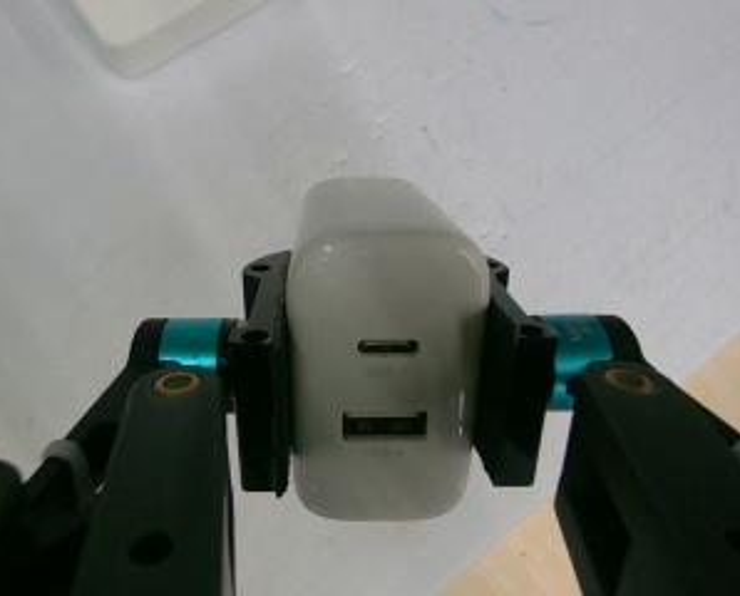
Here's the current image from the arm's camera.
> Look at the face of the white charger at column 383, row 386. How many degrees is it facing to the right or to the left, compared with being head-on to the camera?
9° right
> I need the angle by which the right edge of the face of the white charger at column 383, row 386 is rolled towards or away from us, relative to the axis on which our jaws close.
1° away
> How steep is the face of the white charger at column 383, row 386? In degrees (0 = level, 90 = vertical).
18°
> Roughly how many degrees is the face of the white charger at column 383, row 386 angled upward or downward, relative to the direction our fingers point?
3° up
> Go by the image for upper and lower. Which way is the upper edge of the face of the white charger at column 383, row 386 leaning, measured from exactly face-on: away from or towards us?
towards
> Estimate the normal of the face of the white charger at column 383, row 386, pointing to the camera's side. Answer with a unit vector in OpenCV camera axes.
[0.12, 0.26, -0.96]
